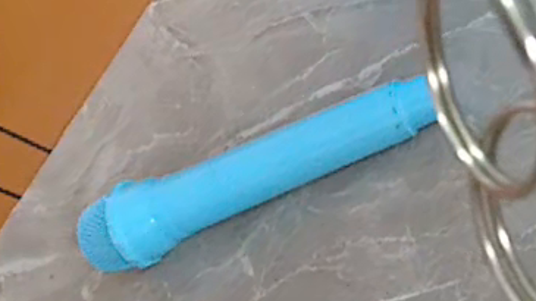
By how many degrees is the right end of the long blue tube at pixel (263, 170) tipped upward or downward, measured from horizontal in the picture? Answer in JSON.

{"direction": "up", "degrees": 24}

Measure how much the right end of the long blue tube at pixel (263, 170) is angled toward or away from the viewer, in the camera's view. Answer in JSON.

{"direction": "toward", "degrees": 25}

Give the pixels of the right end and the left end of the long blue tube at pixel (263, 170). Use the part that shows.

(431, 94) and (81, 251)

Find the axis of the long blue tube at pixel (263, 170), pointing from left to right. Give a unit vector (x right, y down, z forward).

x=0.84, y=-0.36, z=-0.41

